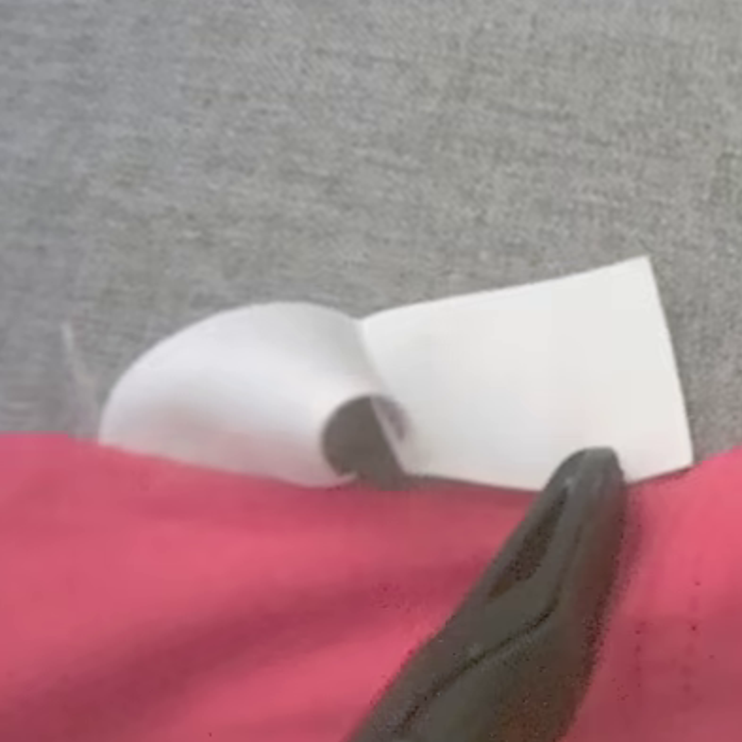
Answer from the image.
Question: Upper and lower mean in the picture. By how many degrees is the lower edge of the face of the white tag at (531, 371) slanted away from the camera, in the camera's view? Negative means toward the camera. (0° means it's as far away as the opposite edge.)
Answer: -22

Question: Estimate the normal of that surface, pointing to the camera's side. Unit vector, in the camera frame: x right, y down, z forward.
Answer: [-0.27, -0.37, -0.89]

